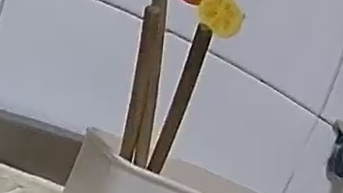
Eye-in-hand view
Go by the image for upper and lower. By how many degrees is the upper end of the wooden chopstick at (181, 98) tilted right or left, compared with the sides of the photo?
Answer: right by 20 deg
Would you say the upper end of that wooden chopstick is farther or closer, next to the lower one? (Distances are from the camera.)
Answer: closer
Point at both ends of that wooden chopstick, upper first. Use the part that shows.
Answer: (206, 25) and (153, 171)
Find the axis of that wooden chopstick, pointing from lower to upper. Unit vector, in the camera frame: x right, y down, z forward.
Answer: x=0.33, y=-0.81, z=-0.49
